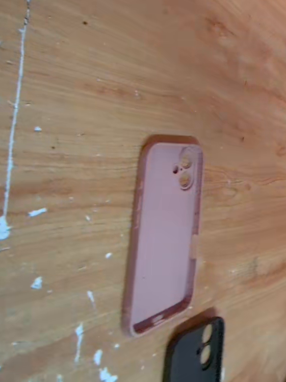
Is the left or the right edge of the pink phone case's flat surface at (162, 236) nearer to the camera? left
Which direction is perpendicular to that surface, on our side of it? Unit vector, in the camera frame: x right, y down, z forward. x=0.70, y=0.03, z=-0.72
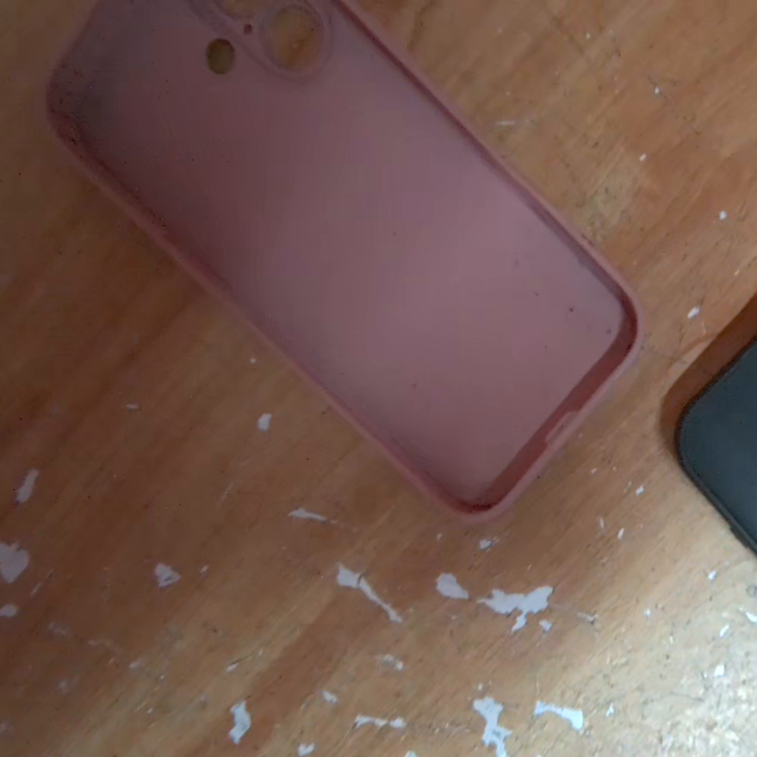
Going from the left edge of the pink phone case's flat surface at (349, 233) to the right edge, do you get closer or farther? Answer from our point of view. closer
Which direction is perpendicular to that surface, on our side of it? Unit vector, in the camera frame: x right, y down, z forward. x=-0.36, y=-0.06, z=-0.93
